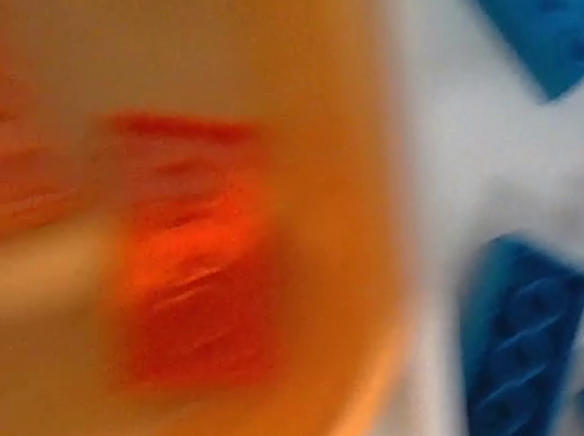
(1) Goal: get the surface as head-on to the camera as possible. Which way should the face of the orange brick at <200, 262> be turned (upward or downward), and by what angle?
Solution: turn it down by 6 deg
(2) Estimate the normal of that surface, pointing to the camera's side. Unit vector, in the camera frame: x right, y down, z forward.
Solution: (0.17, -0.17, -0.97)
